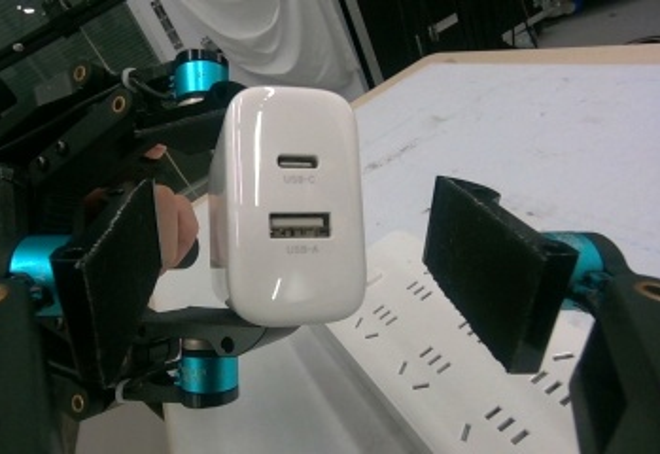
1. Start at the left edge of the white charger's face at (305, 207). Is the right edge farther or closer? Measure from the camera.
farther
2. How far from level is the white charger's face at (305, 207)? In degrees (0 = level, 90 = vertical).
61 degrees
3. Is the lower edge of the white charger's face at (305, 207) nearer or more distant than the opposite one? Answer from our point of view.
nearer
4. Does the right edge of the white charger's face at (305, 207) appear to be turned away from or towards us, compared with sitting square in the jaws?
away from us
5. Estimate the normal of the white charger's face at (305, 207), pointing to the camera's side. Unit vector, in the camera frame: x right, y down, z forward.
(0.32, -0.14, -0.94)
